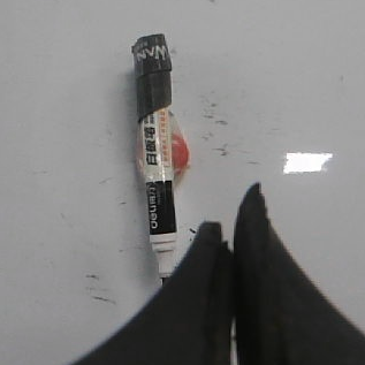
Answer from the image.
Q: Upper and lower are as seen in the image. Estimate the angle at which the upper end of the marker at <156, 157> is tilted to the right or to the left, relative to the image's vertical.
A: 4 degrees left
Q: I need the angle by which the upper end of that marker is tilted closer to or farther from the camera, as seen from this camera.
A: 3 degrees farther
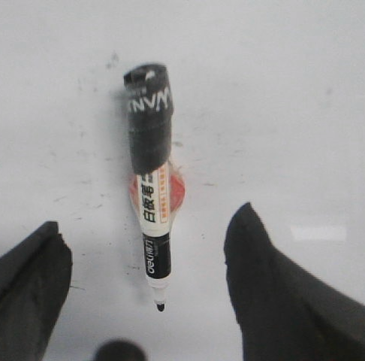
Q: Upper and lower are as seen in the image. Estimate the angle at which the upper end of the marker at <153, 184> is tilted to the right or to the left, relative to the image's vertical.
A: 3 degrees left
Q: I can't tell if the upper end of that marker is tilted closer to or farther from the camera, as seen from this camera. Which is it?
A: closer
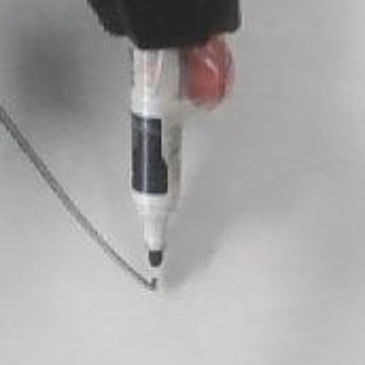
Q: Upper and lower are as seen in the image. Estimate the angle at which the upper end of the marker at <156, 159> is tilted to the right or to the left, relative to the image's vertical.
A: 1 degree right
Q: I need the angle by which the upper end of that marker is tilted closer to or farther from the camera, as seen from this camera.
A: 31 degrees closer
